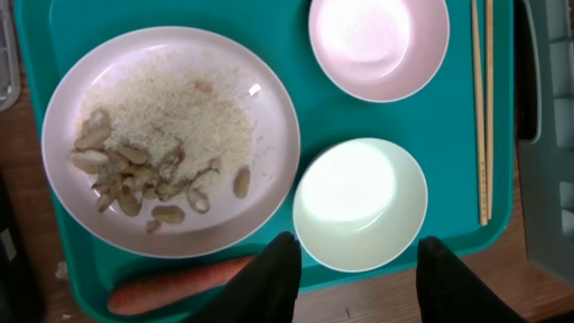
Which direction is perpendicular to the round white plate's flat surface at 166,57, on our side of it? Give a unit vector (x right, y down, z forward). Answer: [0.12, 0.24, -0.96]
